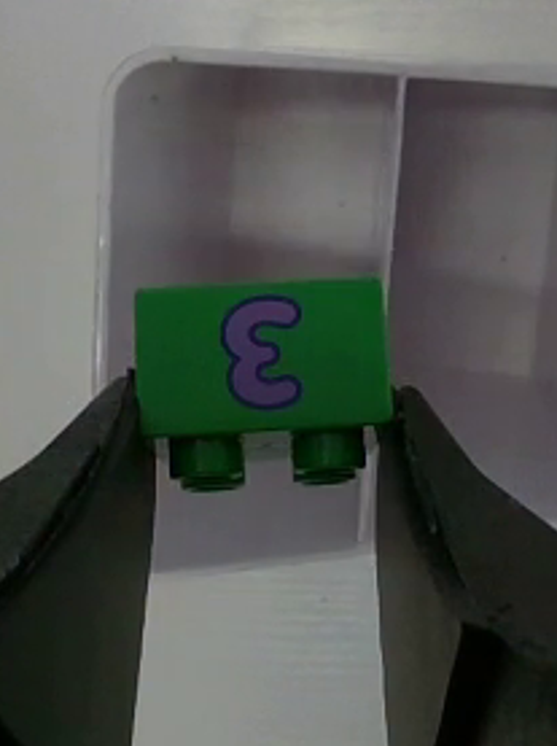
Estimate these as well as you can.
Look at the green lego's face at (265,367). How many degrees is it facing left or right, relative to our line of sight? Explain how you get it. Normal (right, down, forward): (-0.01, -0.06, -1.00)
Result: left by 1 deg
